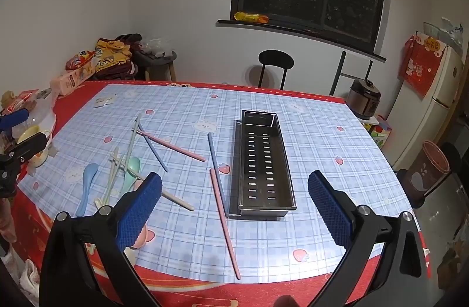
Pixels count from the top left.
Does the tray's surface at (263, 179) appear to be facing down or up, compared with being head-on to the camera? up
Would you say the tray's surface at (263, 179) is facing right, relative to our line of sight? yes
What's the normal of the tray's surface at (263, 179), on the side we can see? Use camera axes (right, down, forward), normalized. [0.08, -0.68, -0.73]
